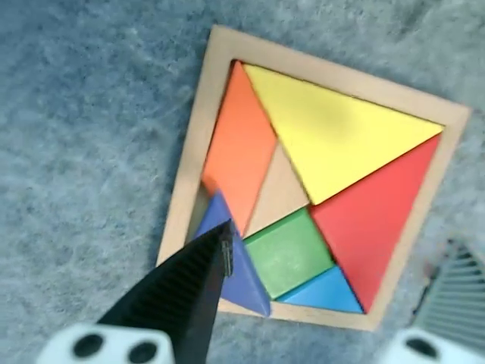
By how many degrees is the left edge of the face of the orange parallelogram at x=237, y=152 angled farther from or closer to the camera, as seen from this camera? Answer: 8 deg closer
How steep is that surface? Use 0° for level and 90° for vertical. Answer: 1 deg
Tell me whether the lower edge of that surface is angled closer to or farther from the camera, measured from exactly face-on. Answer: farther
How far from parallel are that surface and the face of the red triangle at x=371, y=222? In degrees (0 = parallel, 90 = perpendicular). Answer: 1 deg
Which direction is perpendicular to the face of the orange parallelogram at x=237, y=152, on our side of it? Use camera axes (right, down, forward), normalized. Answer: (0.15, 0.26, -0.95)
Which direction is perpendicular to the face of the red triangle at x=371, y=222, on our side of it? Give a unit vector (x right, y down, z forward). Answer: (0.17, 0.25, -0.95)
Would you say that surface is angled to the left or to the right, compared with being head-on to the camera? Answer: right
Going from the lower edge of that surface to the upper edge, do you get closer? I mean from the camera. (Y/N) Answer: Y
